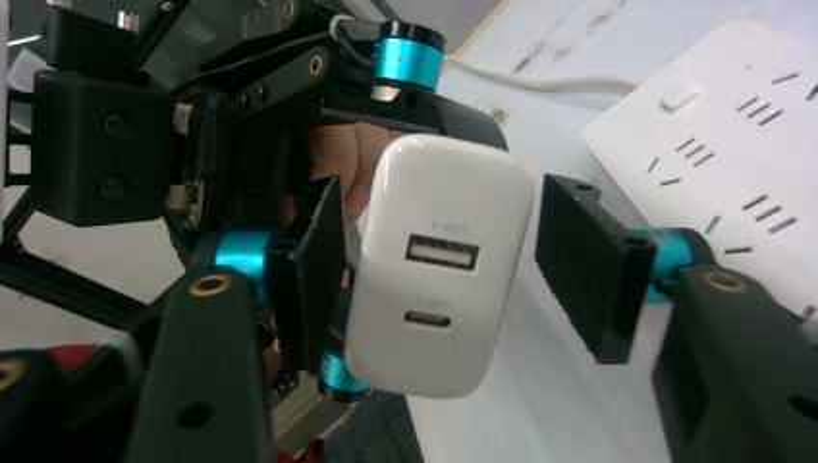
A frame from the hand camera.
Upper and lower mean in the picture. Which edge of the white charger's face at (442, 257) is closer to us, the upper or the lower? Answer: Upper
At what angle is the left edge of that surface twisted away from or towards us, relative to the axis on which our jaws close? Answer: Towards by 1 degree
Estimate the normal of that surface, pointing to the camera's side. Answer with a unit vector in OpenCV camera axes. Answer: (0.02, 0.12, -0.99)
